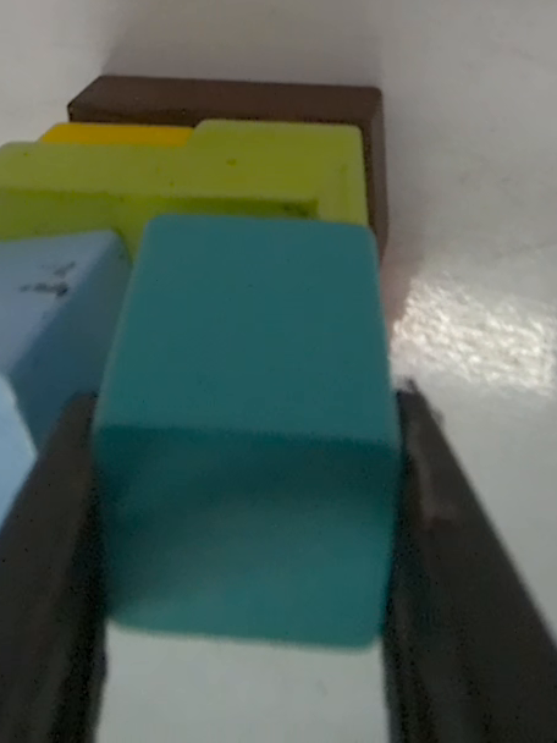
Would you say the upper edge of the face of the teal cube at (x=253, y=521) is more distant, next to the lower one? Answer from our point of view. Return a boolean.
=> False
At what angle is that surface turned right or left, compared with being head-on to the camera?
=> 4 deg left
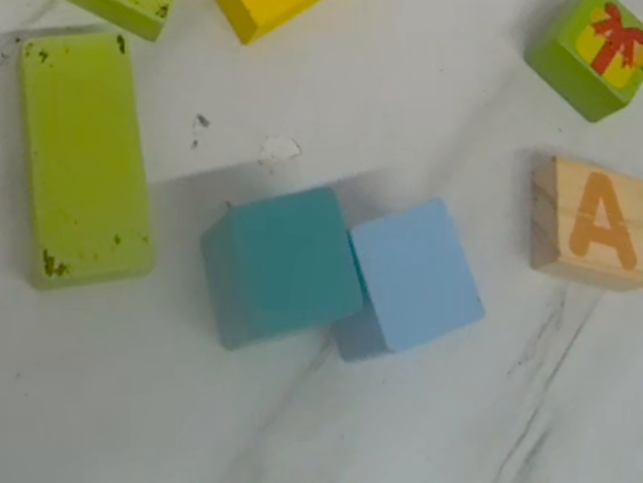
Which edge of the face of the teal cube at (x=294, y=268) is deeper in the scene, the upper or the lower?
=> The upper edge
